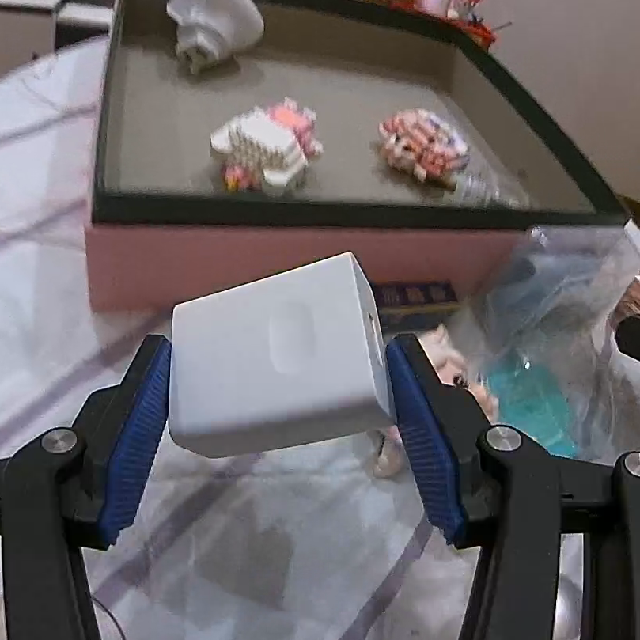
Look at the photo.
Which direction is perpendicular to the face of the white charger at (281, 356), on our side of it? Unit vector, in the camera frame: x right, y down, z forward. x=-0.30, y=-0.42, z=-0.86
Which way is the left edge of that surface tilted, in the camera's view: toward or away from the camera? away
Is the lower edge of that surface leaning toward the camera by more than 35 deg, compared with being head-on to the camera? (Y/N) N
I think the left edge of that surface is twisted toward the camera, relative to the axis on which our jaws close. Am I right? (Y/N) N
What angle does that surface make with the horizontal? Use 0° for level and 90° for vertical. 38 deg
